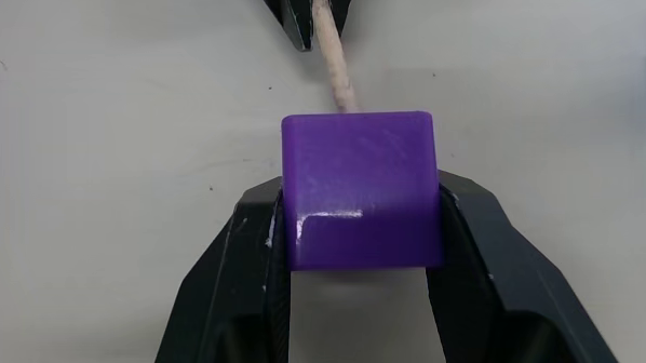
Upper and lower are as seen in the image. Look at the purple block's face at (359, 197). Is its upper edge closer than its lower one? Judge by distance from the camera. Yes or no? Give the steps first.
Normal (right, down, forward): [-0.05, -0.19, -0.98]
Result: No.

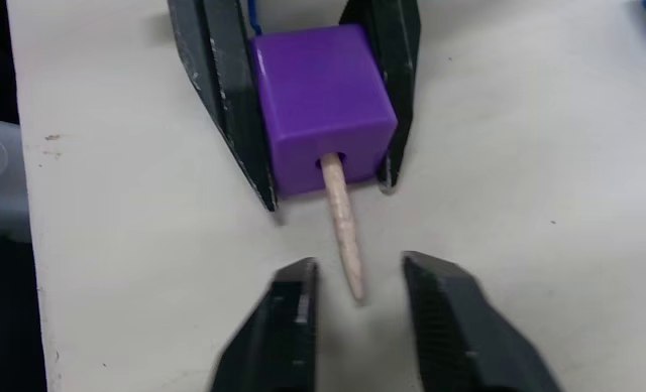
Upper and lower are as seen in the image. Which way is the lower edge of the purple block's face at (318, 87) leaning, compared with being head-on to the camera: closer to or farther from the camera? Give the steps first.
Normal (right, down, forward): [0.04, -0.43, -0.90]
Result: Closer.

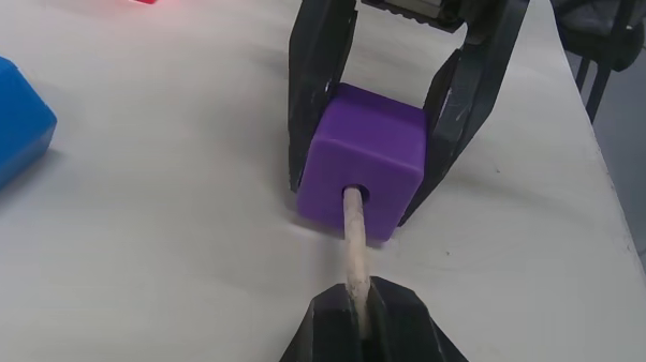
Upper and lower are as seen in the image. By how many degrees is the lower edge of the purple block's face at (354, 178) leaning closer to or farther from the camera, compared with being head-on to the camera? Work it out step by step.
Normal (right, down, forward): [-0.21, 0.56, -0.80]
Result: 34 deg farther.

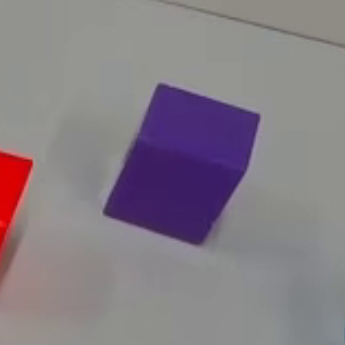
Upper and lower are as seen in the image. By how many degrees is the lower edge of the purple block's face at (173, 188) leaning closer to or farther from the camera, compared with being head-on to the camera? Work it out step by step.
Normal (right, down, forward): [-0.12, 0.55, -0.83]
Result: 34 deg farther.

